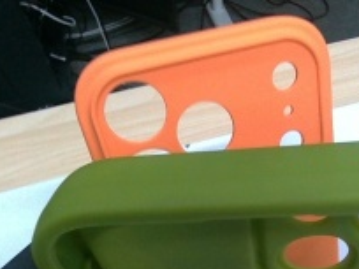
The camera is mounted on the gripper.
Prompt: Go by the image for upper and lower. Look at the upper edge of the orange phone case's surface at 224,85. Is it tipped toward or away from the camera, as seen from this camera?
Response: Toward

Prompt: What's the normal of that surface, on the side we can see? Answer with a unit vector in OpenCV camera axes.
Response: (0.06, 0.26, -0.96)

